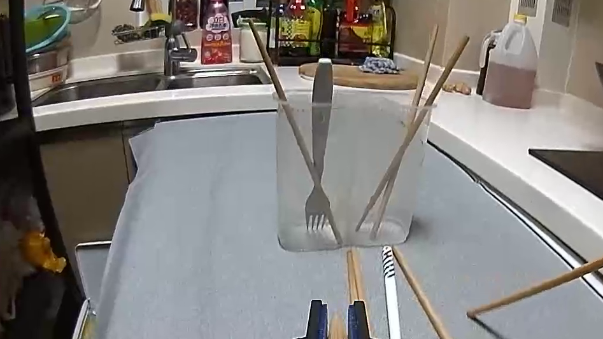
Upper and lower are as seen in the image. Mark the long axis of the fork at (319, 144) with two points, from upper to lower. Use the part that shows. (323, 58) and (316, 231)
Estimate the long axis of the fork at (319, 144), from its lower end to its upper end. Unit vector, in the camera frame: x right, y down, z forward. [0.01, -0.88, -0.47]
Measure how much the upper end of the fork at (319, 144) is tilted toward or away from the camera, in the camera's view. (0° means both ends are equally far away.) 26° toward
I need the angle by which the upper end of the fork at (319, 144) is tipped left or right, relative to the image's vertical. 2° right
